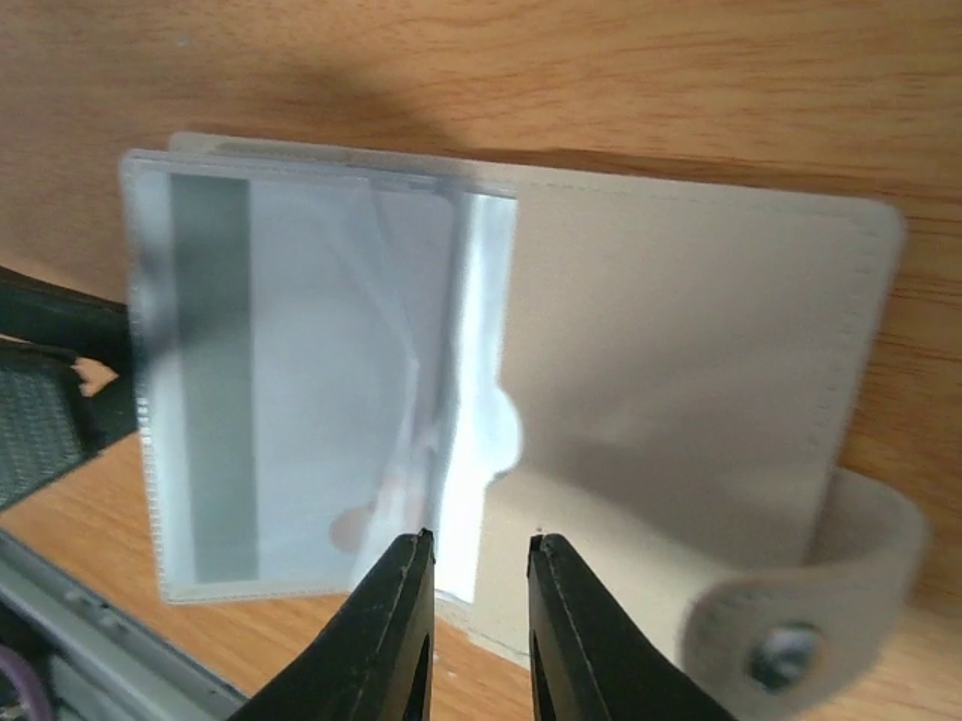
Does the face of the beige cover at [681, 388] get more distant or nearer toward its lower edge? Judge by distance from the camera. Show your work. Normal (right, down, forward): [-0.48, 0.20, -0.86]
Result: More distant.
